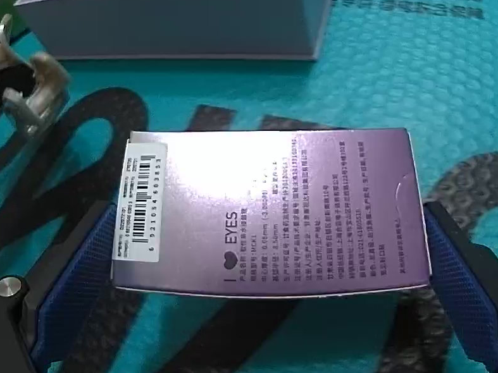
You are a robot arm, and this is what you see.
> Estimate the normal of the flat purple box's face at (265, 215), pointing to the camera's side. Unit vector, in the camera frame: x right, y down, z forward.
x=-0.08, y=-0.33, z=-0.94
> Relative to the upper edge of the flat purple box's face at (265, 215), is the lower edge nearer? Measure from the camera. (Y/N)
Y
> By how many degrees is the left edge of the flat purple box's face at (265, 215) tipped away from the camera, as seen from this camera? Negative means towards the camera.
3
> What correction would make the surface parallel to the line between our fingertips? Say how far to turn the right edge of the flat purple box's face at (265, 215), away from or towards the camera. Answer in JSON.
{"turn": "away", "degrees": 2}
